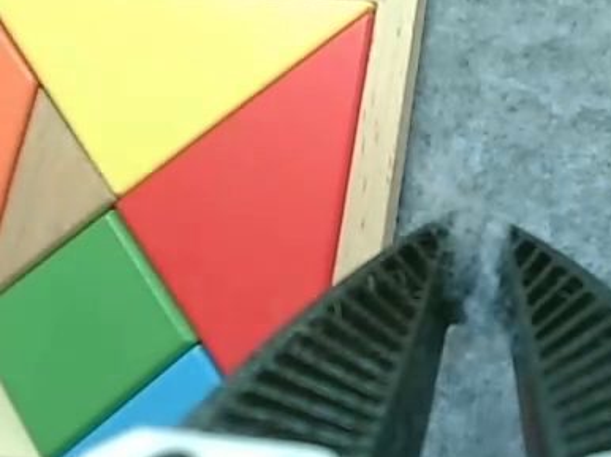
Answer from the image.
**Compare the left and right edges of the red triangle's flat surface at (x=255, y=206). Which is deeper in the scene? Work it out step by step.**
Normal (right, down, forward): [-0.30, -0.16, -0.94]
Result: Left

